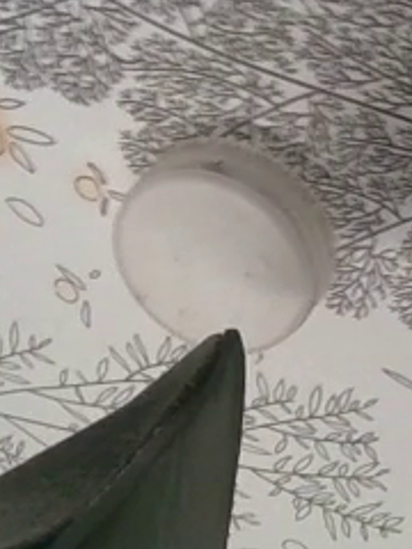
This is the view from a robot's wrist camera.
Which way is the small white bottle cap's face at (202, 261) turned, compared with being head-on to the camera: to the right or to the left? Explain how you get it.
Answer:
Normal (right, down, forward): x=-0.40, y=0.54, z=-0.74
Result: To the left.
